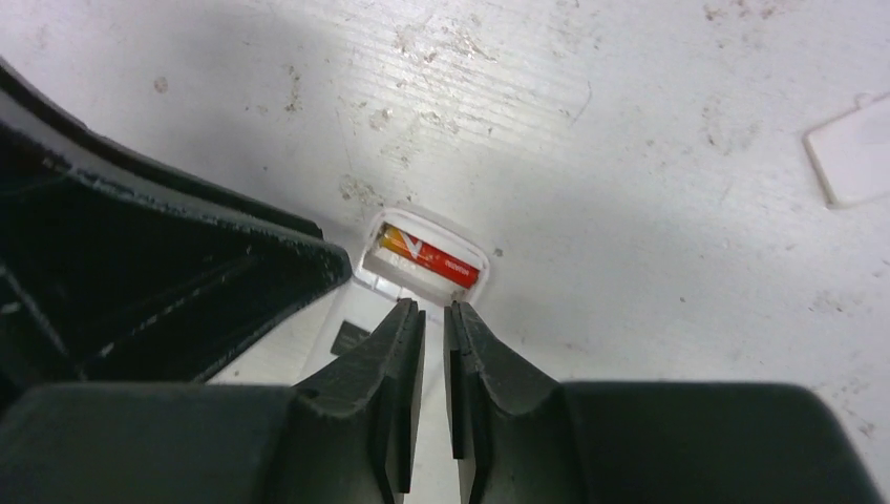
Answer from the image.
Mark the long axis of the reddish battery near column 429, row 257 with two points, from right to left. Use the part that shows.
column 476, row 280 and column 382, row 233
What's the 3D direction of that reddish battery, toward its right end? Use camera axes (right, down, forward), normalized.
x=0.89, y=0.45, z=0.04
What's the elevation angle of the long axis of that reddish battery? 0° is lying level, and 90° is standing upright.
2 deg
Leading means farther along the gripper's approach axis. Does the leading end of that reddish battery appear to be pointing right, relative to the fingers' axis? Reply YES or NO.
NO
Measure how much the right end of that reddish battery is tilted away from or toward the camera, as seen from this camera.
1 deg away from the camera
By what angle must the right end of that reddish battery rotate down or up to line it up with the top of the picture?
Turn it 27 deg up
